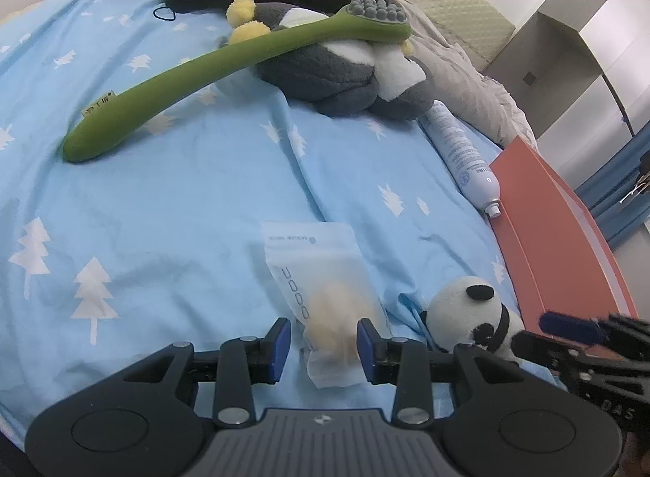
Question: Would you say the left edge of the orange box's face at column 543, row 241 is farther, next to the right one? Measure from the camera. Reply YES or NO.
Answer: YES

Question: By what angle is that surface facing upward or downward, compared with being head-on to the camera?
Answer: 23° up

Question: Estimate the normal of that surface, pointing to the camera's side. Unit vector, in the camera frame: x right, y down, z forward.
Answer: (-0.89, -0.34, -0.31)

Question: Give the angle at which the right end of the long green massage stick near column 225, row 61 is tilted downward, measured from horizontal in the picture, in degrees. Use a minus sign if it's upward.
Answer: -23

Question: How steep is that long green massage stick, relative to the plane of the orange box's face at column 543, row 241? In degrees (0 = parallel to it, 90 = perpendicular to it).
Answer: 30°

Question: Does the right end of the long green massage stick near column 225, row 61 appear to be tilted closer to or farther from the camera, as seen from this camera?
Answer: Farther

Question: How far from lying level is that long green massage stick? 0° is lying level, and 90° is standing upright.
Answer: 17°

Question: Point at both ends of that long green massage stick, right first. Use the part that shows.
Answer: column 408, row 14 and column 63, row 159

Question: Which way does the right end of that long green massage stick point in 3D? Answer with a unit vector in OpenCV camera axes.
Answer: (0.64, -0.61, 0.47)

